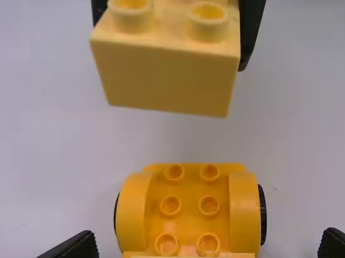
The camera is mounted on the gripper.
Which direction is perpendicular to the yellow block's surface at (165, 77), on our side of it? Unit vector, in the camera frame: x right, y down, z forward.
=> (-0.13, 0.71, -0.69)
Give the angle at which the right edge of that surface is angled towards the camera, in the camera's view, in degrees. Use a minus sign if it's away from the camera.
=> 11
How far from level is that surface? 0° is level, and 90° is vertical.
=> 87 deg
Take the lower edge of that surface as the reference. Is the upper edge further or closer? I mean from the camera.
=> closer
